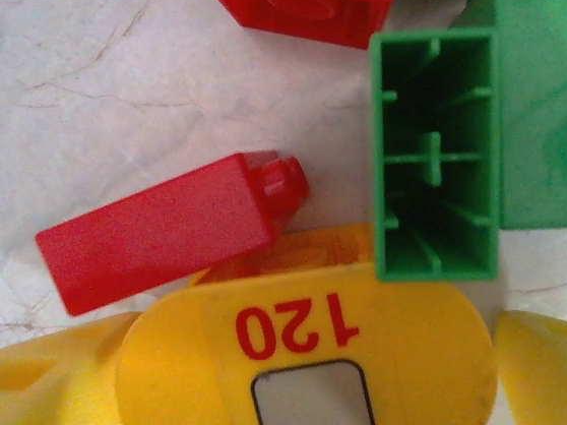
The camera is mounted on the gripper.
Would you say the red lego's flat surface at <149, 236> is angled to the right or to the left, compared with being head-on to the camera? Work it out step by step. Normal (right, down, forward): (-0.14, 0.14, -0.98)
Result: Left
